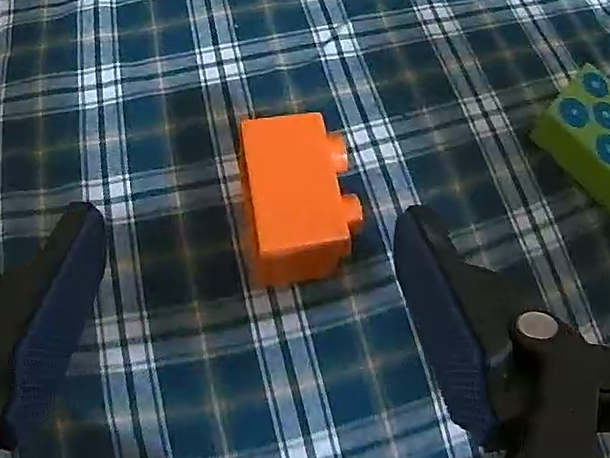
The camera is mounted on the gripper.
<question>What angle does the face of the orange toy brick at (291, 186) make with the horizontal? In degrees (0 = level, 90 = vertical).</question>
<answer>1 degree</answer>
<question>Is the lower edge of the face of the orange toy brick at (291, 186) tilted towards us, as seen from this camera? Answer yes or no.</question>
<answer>yes</answer>
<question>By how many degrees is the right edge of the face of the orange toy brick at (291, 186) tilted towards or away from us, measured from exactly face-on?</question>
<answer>4 degrees away from us</answer>
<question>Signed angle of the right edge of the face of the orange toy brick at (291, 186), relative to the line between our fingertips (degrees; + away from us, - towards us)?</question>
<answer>-1</answer>
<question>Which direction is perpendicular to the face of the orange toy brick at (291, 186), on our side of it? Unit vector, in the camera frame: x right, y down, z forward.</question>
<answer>(0.09, -0.32, -0.94)</answer>
